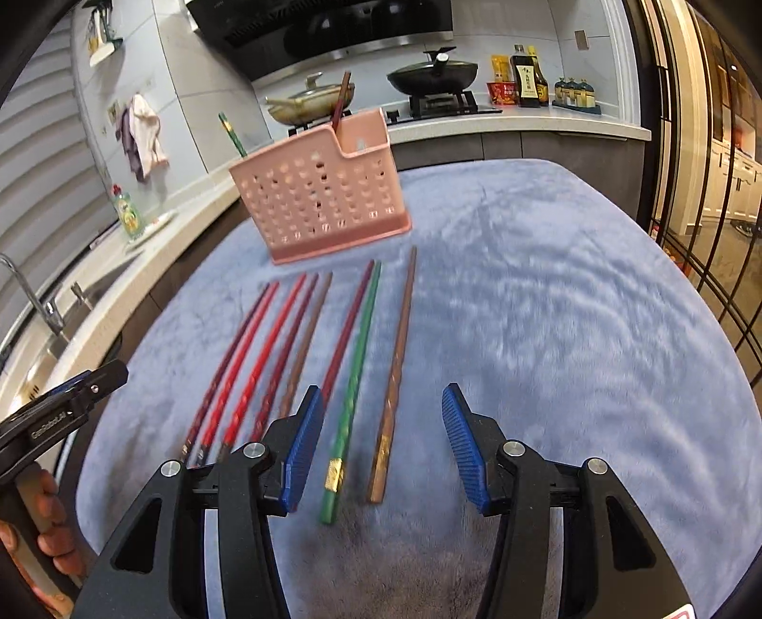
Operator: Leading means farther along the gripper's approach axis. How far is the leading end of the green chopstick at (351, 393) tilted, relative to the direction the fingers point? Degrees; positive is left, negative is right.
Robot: -7
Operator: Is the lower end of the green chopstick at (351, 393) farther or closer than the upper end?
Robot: closer
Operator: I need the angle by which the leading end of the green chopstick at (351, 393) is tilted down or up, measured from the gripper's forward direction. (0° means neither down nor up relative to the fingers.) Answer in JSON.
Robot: {"direction": "up", "degrees": 30}
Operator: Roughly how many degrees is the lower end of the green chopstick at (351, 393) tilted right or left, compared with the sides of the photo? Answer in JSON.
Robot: {"direction": "left", "degrees": 11}
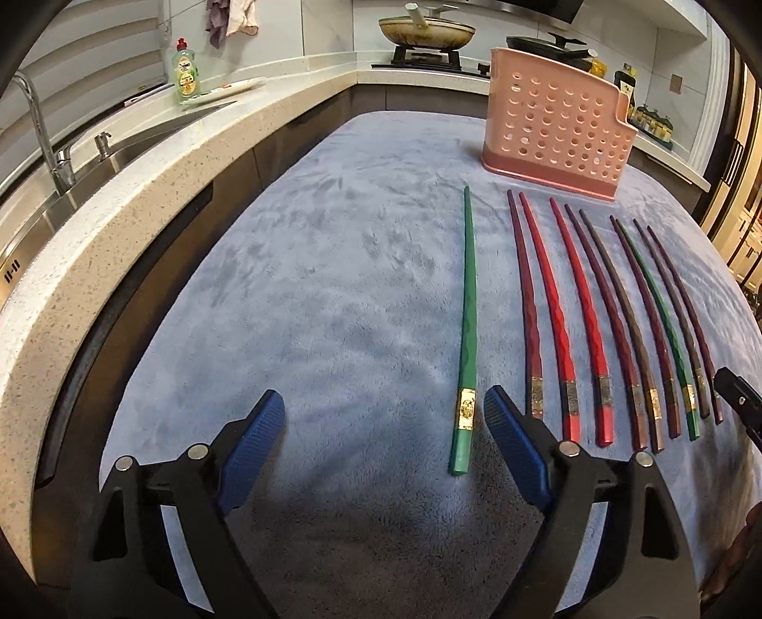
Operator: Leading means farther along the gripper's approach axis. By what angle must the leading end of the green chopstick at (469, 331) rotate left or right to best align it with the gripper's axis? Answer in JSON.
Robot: {"turn": "left", "degrees": 14}
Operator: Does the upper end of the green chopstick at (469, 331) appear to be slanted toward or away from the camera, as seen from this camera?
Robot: away
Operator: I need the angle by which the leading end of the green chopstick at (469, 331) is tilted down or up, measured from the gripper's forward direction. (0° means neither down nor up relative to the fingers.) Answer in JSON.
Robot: {"direction": "up", "degrees": 35}
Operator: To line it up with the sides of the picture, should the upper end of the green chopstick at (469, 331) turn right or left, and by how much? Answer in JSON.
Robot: {"turn": "left", "degrees": 2}
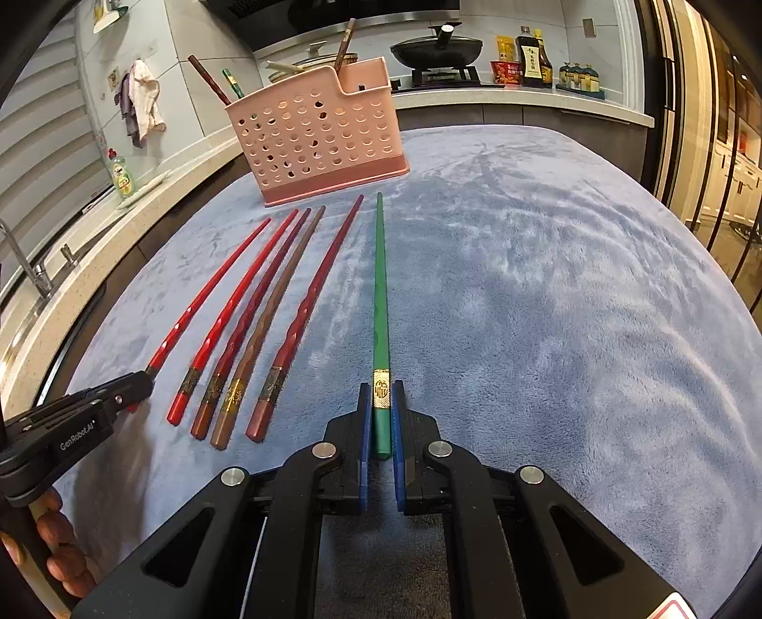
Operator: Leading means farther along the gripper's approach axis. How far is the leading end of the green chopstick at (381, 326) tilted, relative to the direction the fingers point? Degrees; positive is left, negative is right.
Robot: 1
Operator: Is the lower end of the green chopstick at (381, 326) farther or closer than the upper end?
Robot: closer
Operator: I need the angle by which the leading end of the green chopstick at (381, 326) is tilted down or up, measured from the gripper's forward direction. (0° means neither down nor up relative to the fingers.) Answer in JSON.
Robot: {"direction": "up", "degrees": 31}
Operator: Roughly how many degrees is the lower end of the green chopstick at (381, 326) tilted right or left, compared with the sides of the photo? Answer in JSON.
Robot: {"direction": "right", "degrees": 1}
